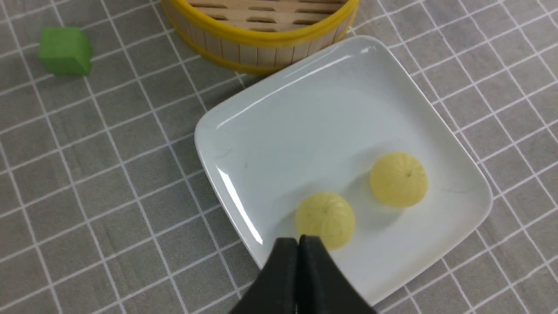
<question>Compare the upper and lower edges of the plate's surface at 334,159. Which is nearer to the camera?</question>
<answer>the lower edge</answer>
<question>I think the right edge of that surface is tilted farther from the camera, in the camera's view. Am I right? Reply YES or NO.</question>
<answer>YES</answer>
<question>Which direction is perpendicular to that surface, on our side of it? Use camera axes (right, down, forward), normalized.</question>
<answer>[0.09, -0.30, -0.95]</answer>
